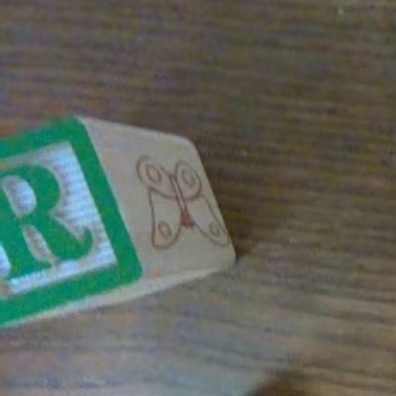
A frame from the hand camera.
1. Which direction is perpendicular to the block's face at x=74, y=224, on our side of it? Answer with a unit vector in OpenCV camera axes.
[-0.51, -0.05, -0.86]
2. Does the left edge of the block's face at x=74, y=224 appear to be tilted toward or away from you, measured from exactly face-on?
Away from me
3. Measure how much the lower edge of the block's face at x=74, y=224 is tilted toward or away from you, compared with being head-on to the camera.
0 degrees
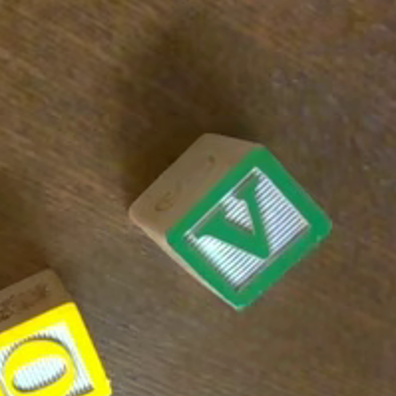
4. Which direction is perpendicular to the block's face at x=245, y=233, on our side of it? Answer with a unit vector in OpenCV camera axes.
[0.36, 0.19, -0.91]
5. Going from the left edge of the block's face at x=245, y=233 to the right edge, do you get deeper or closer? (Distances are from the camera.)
Deeper
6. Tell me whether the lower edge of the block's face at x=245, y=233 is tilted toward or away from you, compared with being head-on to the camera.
Away from me
